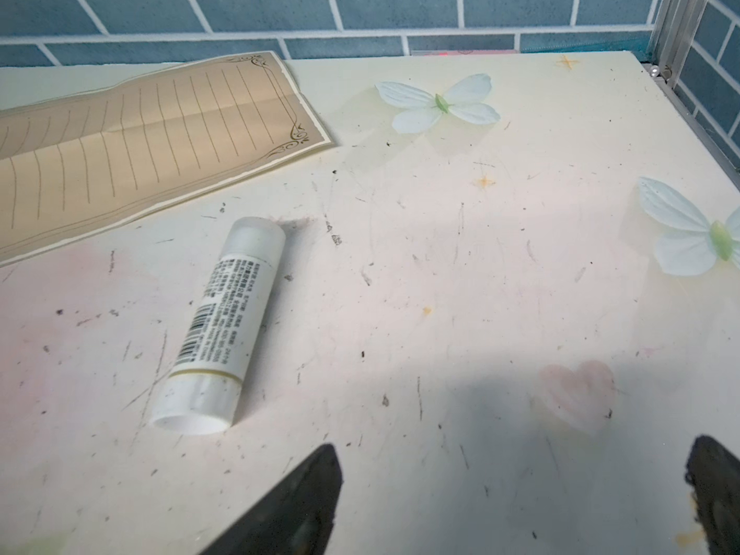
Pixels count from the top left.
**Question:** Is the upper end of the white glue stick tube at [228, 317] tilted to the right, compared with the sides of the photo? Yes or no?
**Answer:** Yes.

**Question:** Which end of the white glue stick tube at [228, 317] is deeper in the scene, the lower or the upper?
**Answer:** Upper.

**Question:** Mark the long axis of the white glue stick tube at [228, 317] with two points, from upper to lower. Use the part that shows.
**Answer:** [263, 218] and [187, 434]

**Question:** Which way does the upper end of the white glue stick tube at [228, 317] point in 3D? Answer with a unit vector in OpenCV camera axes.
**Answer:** (0.08, -0.81, 0.58)

